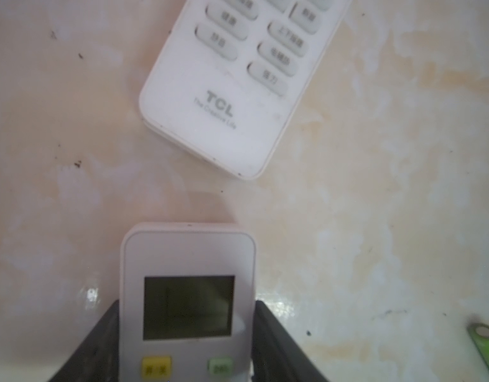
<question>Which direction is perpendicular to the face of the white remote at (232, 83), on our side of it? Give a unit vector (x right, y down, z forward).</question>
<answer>[0.39, 0.11, -0.92]</answer>
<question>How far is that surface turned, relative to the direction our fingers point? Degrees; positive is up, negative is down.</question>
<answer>20</answer>
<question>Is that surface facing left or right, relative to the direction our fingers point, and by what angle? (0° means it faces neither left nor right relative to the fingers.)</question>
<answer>7 deg right</answer>
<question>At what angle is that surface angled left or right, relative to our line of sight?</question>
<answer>20 deg right</answer>
